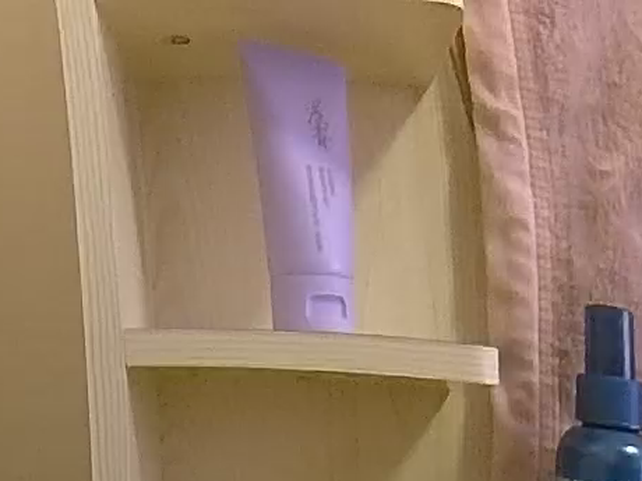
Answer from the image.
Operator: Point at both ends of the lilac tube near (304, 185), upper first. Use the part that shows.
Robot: (290, 41) and (311, 330)
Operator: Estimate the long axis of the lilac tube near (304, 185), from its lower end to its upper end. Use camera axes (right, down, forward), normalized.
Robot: x=-0.01, y=-0.97, z=0.22
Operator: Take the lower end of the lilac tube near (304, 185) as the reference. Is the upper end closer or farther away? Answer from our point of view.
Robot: Farther away
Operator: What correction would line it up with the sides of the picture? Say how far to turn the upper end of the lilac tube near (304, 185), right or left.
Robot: Turn it 4° right
